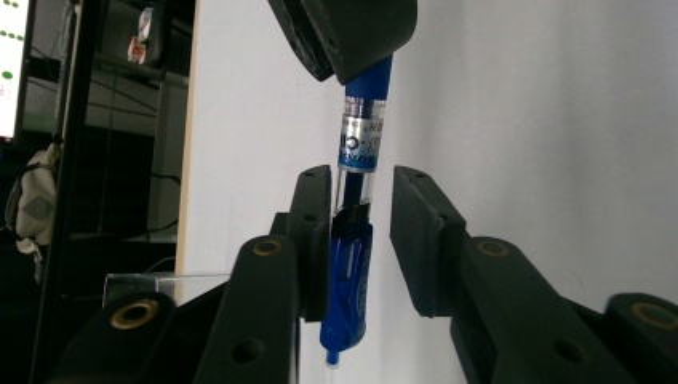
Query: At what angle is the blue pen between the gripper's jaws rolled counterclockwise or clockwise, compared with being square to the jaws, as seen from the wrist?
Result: 4° clockwise
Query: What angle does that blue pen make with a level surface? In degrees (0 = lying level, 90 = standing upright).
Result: 14°
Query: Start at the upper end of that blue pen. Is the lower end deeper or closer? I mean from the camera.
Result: deeper
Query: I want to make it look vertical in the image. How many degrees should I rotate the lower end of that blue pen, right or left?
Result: turn it 5° right
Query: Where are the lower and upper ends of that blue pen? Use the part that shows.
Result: (339, 368) and (368, 54)
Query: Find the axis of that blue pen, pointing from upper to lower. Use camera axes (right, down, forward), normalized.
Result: (-0.07, 0.94, 0.33)
